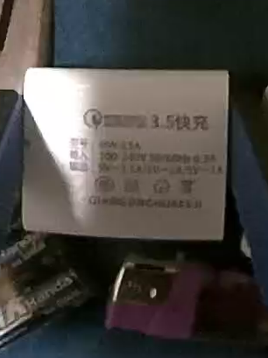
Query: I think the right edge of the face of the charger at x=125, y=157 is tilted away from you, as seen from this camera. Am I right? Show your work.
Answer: Normal (right, down, forward): x=-0.14, y=0.28, z=-0.95
Result: no
